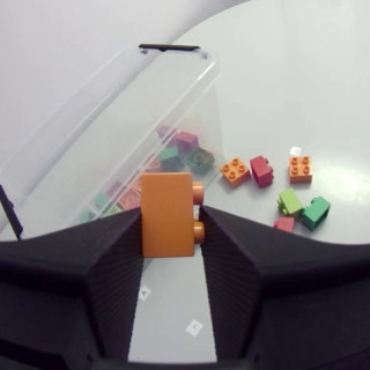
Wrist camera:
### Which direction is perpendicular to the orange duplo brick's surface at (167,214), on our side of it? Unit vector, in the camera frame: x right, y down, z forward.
[0.08, -0.10, -0.99]

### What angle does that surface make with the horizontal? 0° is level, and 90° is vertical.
36°

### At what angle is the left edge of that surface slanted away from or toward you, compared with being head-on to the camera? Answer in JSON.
{"direction": "toward", "degrees": 1}

